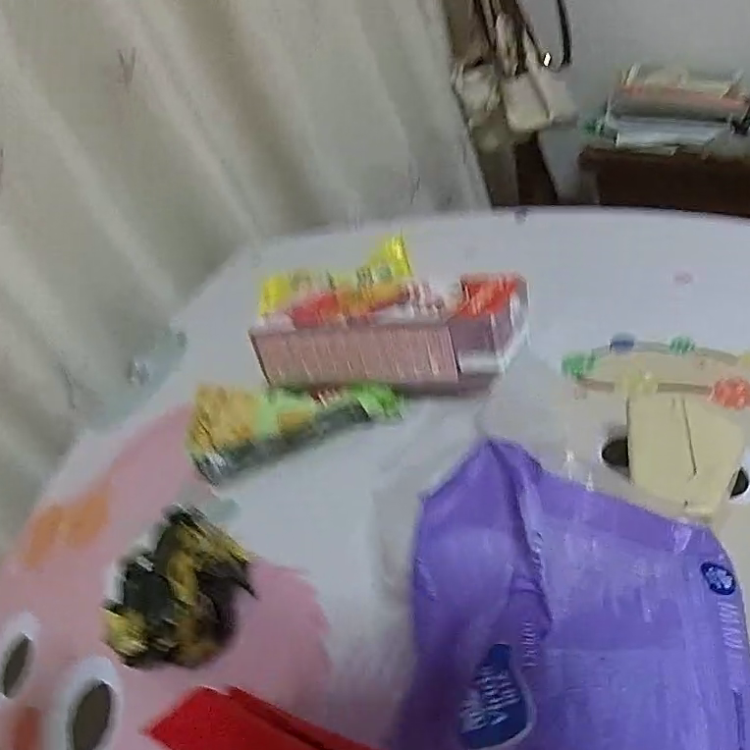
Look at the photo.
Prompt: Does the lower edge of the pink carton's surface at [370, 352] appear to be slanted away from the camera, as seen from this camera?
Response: yes

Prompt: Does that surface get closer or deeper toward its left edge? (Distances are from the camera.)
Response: deeper

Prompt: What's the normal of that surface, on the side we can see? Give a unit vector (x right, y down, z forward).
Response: x=-0.44, y=0.41, z=-0.80

